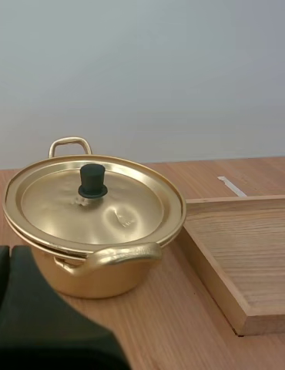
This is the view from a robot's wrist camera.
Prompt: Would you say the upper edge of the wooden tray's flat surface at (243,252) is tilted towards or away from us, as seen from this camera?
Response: Away from us.

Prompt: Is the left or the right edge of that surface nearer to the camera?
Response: The left edge.

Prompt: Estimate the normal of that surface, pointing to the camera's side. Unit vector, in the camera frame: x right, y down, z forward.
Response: (0.14, -0.86, -0.49)

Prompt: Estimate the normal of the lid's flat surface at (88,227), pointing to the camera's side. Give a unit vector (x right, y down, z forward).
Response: (0.14, -0.86, -0.48)

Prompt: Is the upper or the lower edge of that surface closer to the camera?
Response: The lower edge.

